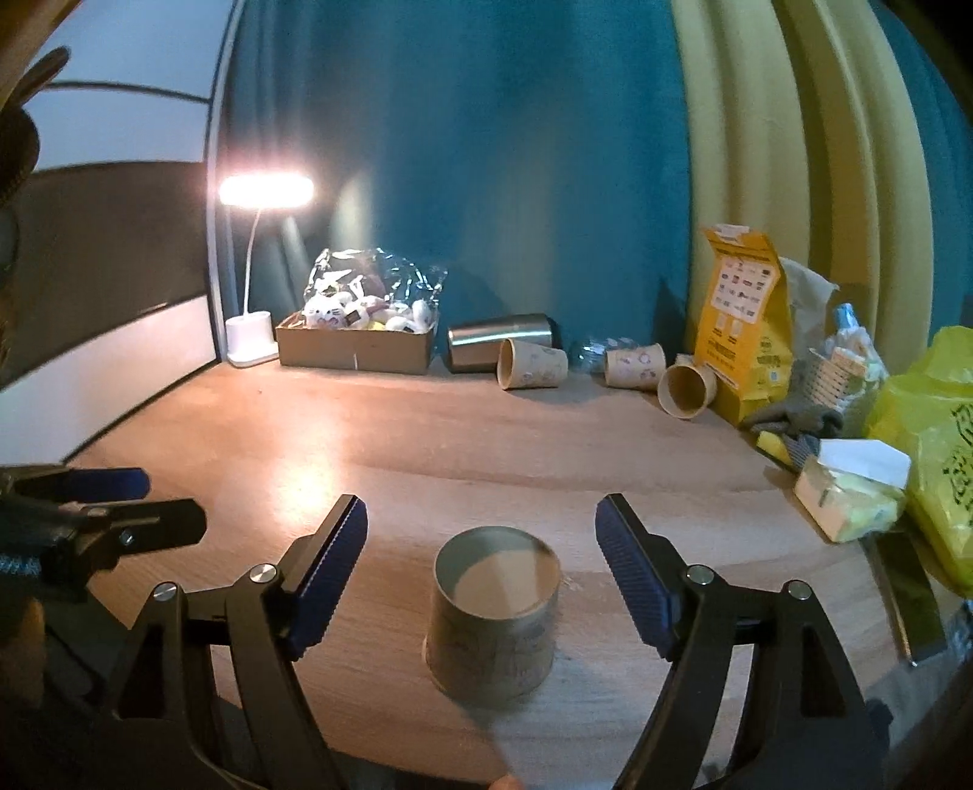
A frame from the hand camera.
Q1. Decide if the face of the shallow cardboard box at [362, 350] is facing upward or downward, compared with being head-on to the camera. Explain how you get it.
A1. Normal (right, down, forward): x=-0.02, y=0.47, z=-0.88
Result: downward

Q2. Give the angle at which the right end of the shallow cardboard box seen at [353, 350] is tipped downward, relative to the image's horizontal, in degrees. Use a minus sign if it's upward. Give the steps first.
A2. Ends: right [432, 358]; left [275, 343]
Result: 5

